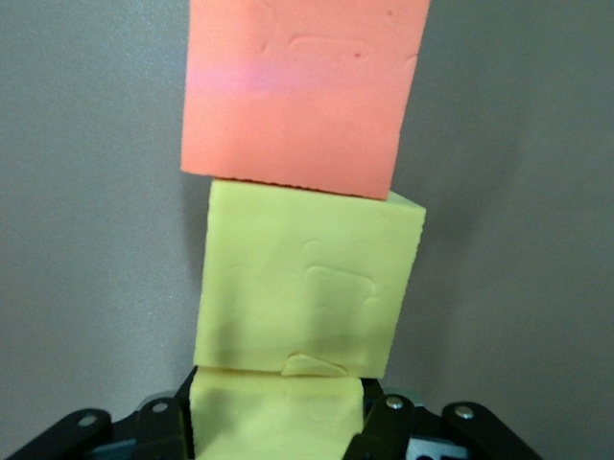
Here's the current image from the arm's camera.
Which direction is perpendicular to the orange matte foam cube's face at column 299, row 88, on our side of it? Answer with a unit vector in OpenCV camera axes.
[0.12, 0.30, -0.95]
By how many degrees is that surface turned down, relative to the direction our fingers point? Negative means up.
11
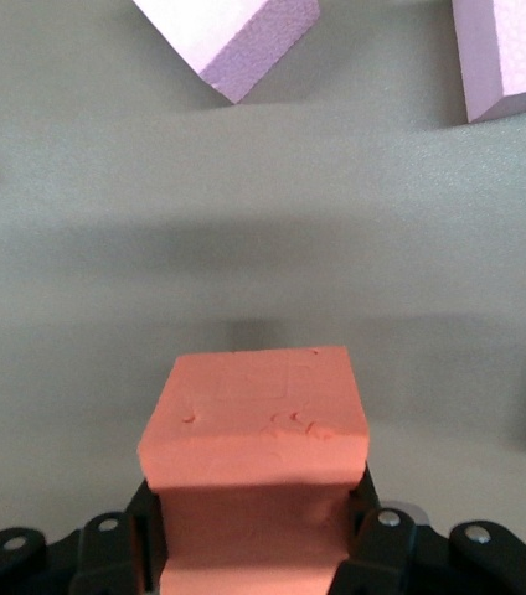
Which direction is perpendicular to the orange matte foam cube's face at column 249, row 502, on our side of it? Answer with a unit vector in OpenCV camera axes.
[-0.06, 0.26, -0.96]
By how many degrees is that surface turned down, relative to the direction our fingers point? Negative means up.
9
